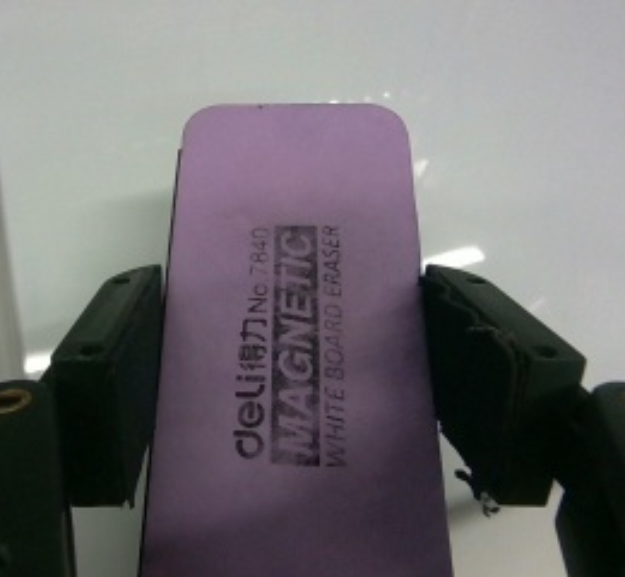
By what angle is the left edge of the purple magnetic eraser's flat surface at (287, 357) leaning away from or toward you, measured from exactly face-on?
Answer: 2 degrees toward me
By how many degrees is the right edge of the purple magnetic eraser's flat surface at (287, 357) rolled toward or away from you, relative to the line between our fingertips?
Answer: 3 degrees toward me
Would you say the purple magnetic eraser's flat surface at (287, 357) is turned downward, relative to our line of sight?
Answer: no
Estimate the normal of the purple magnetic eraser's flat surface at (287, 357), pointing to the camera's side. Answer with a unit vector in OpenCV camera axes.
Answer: x=0.07, y=-0.38, z=-0.92
